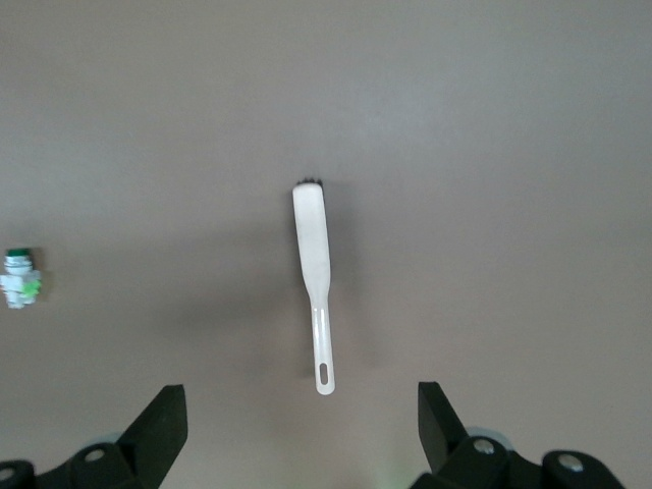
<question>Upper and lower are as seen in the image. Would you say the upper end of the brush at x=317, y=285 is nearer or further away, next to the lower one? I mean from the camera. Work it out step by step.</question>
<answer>Ends: upper x=307, y=181; lower x=327, y=394
Axis, lower to upper (right, down, forward): x=-0.08, y=-0.97, z=-0.22
Result: nearer</answer>
